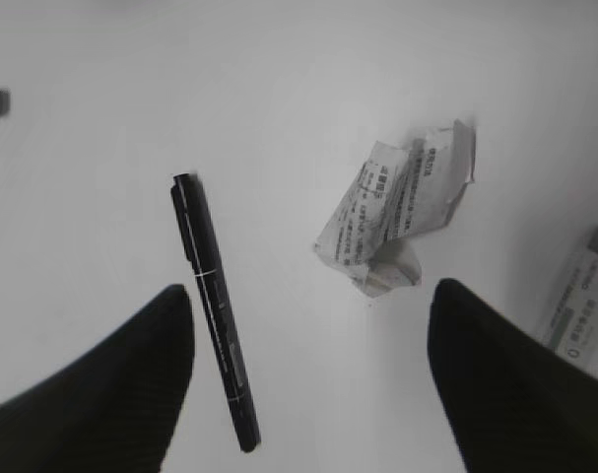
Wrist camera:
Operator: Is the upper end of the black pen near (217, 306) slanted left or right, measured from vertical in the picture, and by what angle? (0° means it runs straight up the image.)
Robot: 14 deg left.
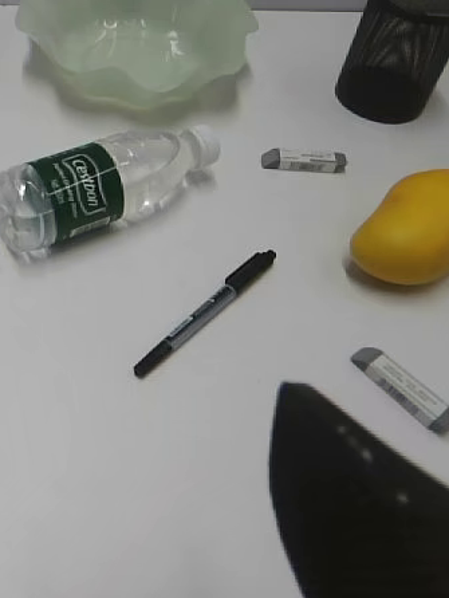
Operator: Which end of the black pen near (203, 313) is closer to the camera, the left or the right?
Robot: The left end.
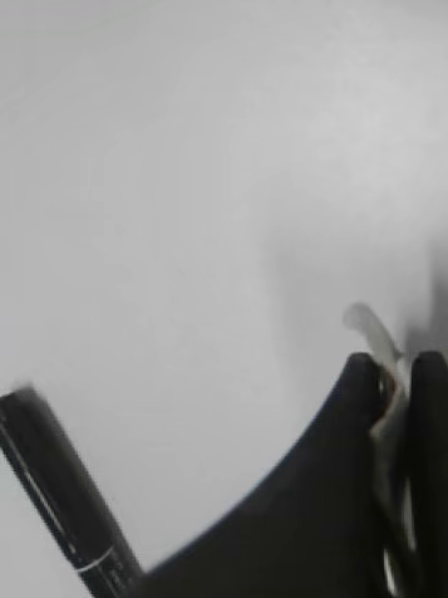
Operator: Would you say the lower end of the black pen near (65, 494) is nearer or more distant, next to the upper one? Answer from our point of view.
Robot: More distant.
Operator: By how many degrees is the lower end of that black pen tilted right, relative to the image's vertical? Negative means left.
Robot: 29
